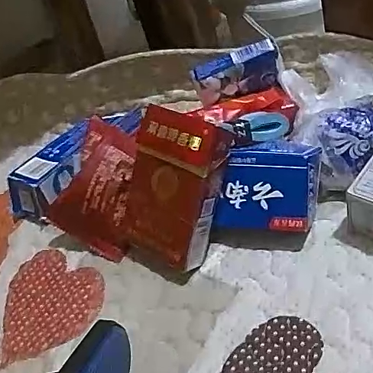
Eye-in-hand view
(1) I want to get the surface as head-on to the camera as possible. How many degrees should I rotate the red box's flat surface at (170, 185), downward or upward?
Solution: turn it 8° up
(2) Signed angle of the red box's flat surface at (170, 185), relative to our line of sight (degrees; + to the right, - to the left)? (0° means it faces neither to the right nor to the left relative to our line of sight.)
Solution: -39
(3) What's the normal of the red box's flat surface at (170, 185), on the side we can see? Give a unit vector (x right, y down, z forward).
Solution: x=-0.60, y=0.12, z=-0.79
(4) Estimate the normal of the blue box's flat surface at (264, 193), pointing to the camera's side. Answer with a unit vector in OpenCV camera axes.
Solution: x=-0.48, y=0.08, z=-0.88
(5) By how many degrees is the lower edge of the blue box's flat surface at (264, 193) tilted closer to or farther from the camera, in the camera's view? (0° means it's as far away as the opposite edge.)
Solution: 6° farther
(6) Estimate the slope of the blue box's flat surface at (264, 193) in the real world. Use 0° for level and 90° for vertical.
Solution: 50°
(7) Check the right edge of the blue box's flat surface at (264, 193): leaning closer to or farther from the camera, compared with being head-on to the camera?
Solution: closer
